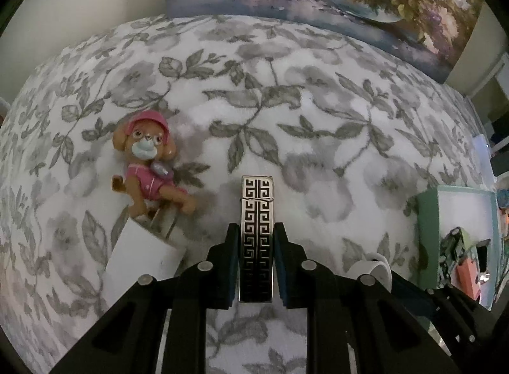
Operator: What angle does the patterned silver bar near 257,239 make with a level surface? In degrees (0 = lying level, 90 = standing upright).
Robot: 1 degree
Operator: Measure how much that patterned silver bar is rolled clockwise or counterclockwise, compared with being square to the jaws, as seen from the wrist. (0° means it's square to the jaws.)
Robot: CW by 1 degree
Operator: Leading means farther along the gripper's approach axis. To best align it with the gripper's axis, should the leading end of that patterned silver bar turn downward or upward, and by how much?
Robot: turn it down by 57 degrees
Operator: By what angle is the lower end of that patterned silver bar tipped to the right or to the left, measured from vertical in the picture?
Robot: left by 1 degree
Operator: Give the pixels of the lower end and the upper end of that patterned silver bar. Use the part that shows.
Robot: 256,302 and 257,176
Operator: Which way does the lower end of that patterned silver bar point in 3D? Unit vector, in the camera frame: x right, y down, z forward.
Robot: x=-0.01, y=0.97, z=-0.26
